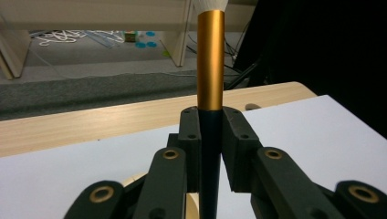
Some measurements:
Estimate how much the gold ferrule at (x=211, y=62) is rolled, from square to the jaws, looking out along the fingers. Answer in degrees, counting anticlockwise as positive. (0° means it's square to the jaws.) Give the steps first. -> Ends: upper (x=211, y=10); lower (x=211, y=110)
Axis, lower to upper (right, down, forward): (-0.01, -0.99, -0.15)
Fingers: (0.00, -0.30, 0.95)
Result: 1
